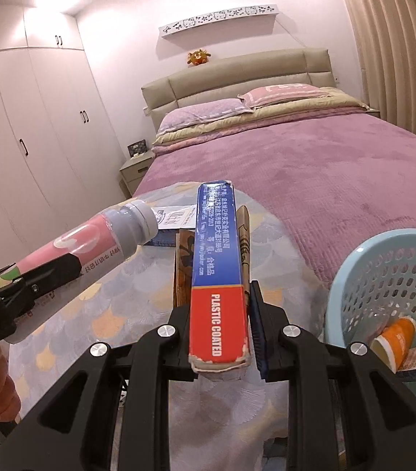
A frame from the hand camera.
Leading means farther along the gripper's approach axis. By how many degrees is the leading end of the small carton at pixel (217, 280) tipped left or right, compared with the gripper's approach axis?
2° left
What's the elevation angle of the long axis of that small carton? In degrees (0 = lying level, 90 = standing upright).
9°
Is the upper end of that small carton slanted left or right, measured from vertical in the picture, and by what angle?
0°
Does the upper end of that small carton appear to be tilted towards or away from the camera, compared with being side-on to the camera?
away from the camera
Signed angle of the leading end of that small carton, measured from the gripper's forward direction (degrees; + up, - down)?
35
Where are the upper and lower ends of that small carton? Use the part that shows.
(218, 180) and (218, 379)
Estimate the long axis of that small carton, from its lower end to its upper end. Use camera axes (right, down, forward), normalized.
x=0.04, y=-0.76, z=0.65
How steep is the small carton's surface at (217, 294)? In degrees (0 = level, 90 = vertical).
18°
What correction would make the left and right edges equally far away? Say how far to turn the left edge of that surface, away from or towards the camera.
turn it 2° towards the camera
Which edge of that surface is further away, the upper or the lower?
the upper edge
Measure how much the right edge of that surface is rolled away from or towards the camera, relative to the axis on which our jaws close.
1° away from the camera
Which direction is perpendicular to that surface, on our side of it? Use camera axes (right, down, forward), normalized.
x=-0.06, y=-0.65, z=-0.75
